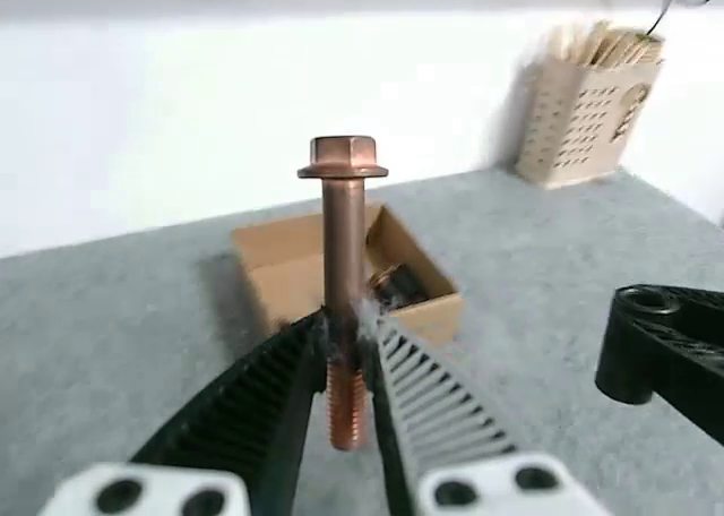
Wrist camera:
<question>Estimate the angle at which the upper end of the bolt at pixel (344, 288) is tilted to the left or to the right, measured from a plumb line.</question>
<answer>6° left</answer>
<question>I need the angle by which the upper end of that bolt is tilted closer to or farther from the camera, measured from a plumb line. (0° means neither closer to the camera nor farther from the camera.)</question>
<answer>30° farther</answer>
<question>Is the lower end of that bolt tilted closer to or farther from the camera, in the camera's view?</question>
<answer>farther</answer>
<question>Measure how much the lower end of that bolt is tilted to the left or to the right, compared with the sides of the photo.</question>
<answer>1° right</answer>
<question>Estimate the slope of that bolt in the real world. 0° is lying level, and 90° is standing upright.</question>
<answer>59°</answer>
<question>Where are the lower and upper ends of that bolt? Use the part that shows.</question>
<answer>(345, 449) and (342, 136)</answer>
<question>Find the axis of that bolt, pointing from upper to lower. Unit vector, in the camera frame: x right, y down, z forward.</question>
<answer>(0.01, 0.99, 0.14)</answer>
